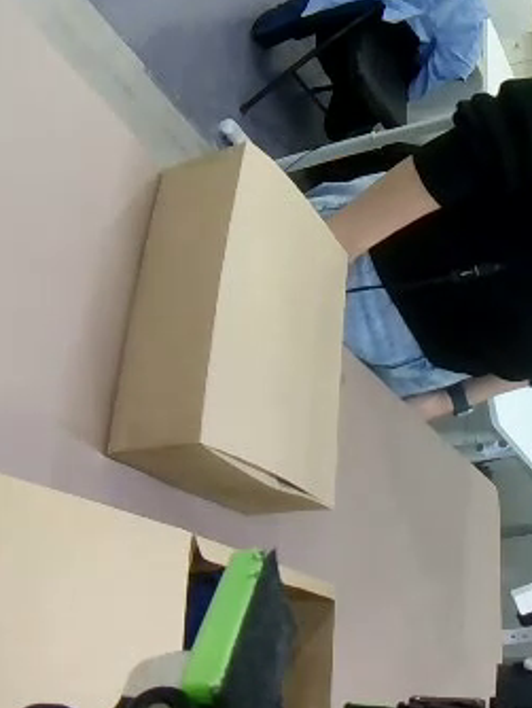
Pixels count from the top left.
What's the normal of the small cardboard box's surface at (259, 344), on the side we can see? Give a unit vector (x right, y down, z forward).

x=0.84, y=-0.15, z=-0.53

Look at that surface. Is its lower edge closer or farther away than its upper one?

closer

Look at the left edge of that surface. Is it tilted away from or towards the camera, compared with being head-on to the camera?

towards

